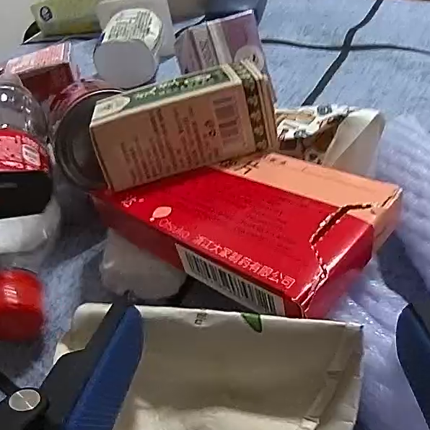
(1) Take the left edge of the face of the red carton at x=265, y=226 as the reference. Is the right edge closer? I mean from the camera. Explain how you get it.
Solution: Normal (right, down, forward): (-0.24, -0.76, -0.60)
Result: yes
